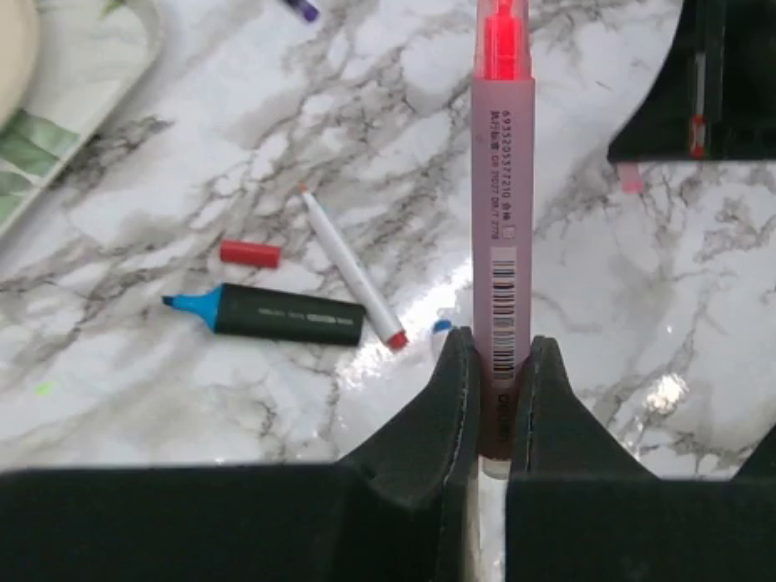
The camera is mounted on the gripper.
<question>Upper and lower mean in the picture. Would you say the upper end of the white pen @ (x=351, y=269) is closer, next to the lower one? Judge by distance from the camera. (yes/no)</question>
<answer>no</answer>
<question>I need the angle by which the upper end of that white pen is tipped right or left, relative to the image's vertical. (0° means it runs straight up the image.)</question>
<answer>left by 33 deg</answer>
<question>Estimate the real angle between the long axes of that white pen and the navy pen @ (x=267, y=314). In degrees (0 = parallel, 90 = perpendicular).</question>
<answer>52 deg</answer>
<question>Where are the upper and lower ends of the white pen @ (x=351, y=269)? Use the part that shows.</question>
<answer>(x=298, y=186) and (x=401, y=348)</answer>
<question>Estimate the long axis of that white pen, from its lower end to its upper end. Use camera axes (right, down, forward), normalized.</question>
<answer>(-0.52, -0.82, 0.23)</answer>
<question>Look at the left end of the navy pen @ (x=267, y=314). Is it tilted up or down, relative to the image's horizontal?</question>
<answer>up</answer>
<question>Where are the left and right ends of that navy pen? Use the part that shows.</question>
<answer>(x=162, y=299) and (x=361, y=328)</answer>
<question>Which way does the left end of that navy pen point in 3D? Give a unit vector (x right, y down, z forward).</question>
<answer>(-0.98, -0.16, -0.11)</answer>
